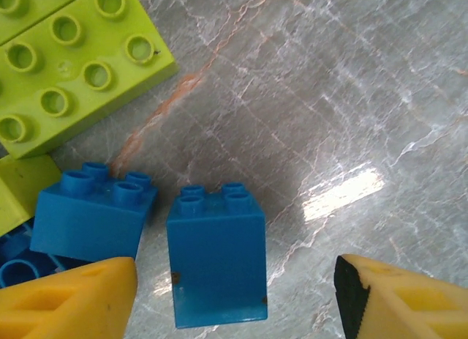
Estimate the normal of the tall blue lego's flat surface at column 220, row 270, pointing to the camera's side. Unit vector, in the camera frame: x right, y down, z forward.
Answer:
x=0.09, y=0.16, z=-0.98
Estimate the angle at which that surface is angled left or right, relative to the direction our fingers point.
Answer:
6 deg right
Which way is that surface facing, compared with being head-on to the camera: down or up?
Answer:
Down
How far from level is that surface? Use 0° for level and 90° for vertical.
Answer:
0 deg
